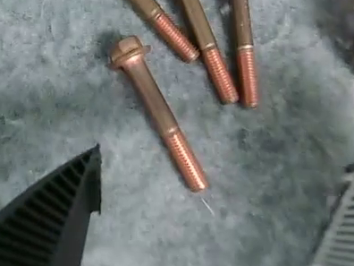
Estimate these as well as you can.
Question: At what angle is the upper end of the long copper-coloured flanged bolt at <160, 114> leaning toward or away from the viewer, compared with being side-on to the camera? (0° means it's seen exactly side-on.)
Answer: 0°

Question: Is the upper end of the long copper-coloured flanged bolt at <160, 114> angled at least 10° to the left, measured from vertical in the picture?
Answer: yes

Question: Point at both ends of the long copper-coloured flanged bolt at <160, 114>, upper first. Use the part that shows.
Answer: <120, 40> and <202, 190>

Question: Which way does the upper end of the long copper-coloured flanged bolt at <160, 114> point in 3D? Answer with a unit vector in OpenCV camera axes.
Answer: (-0.47, -0.88, -0.07)

